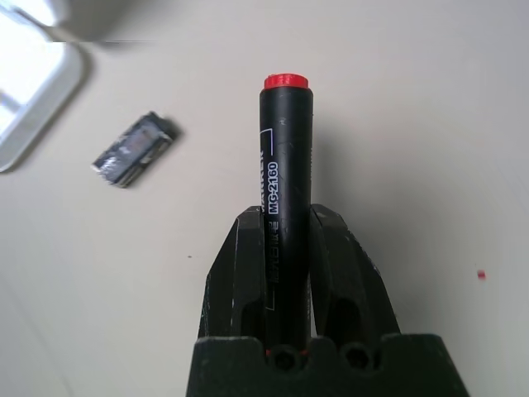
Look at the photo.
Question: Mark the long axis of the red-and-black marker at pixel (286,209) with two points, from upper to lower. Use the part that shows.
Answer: (287,73) and (285,349)

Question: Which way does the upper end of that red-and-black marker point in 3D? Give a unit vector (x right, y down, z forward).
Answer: (0.00, -1.00, -0.05)

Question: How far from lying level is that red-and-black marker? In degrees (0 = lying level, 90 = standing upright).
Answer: 8°

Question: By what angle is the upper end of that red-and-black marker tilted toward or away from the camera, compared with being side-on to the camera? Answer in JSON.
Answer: {"direction": "toward", "degrees": 6}

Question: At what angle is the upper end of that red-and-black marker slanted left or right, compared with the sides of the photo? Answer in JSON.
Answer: {"direction": "none", "degrees": 0}

